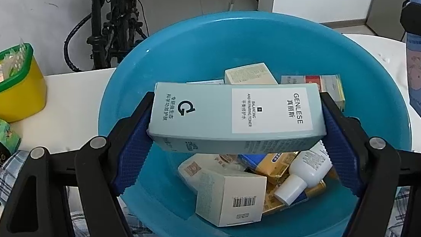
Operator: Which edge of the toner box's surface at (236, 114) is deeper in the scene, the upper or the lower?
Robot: The upper edge.
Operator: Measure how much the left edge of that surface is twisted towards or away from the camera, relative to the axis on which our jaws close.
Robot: Towards the camera by 2 degrees.
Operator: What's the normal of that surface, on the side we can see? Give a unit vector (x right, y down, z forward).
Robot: (-0.06, -0.32, -0.95)
